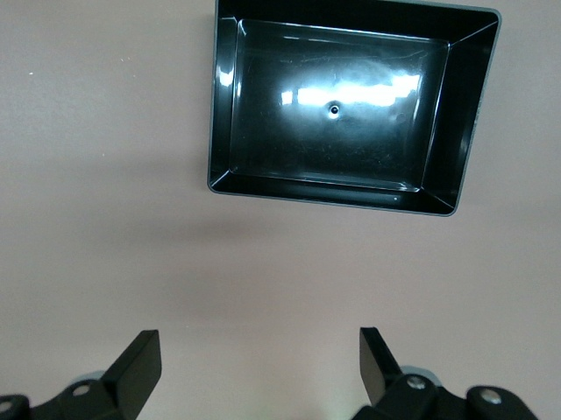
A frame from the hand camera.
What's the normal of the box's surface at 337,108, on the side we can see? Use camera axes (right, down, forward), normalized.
x=-0.03, y=0.26, z=-0.97
